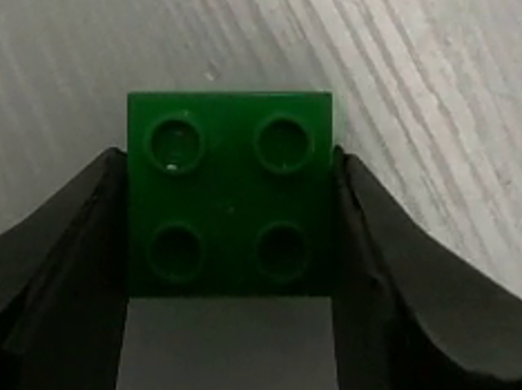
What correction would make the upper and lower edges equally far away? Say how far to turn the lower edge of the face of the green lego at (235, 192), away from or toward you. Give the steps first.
Normal (right, down, forward): (0.04, 0.11, -0.99)
Result: turn it 6° toward me
